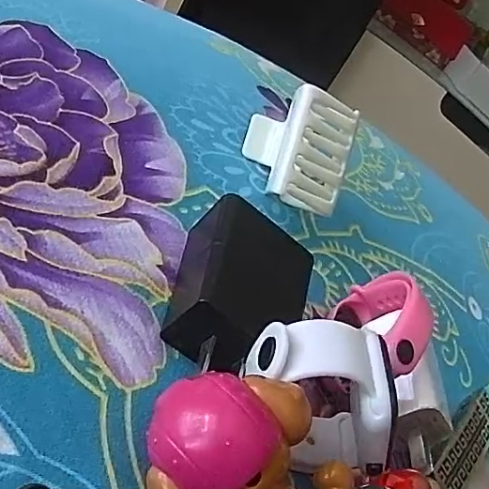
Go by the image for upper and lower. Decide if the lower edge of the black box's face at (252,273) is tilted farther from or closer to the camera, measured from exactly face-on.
closer

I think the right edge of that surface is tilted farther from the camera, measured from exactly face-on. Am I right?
yes

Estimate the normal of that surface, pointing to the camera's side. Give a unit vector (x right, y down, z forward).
x=0.57, y=-0.51, z=-0.64

